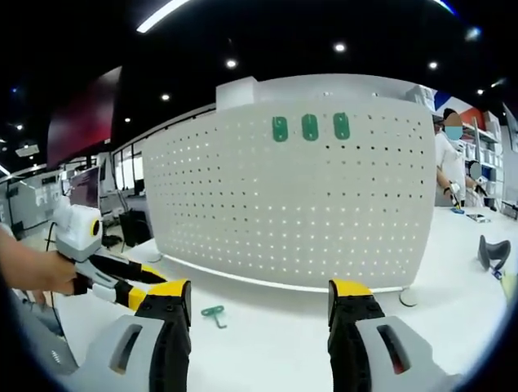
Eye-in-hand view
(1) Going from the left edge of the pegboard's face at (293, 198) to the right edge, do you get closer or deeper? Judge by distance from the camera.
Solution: closer
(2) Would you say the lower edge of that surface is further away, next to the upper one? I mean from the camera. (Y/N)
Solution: Y
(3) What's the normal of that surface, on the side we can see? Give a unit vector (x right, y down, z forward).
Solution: (-0.36, 0.19, -0.91)
